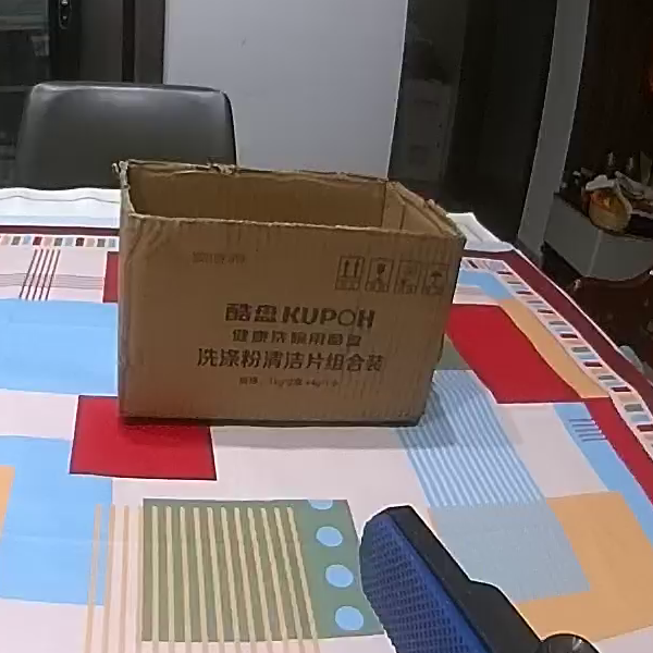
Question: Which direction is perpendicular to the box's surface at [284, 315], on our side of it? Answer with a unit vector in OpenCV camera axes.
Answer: x=0.24, y=0.47, z=-0.85

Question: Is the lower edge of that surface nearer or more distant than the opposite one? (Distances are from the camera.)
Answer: more distant

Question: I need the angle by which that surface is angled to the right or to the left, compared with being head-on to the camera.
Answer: to the right by 12 degrees

